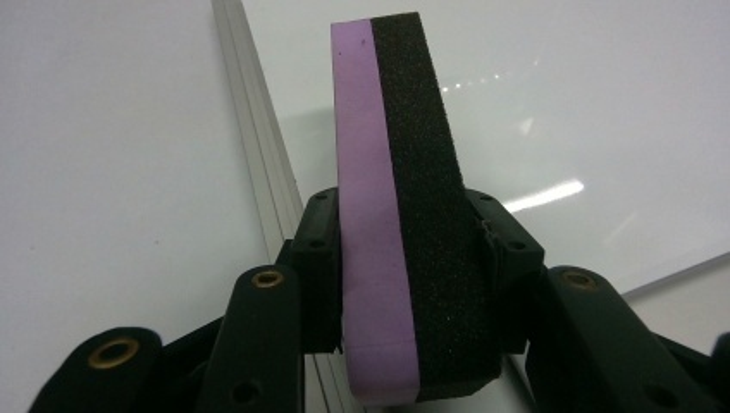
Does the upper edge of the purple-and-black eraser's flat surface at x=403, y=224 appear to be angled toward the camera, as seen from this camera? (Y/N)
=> N
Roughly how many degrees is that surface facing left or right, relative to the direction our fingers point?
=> 6° left.
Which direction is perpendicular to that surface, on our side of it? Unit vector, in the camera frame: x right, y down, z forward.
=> x=-0.07, y=-0.45, z=-0.89
